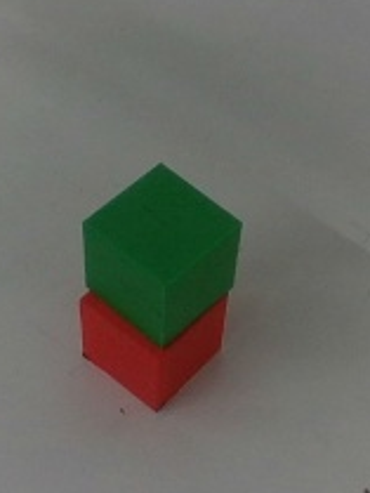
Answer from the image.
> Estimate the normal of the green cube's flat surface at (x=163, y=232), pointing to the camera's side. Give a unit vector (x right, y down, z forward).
x=0.08, y=-0.59, z=-0.80
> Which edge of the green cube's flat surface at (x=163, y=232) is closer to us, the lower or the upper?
the lower edge
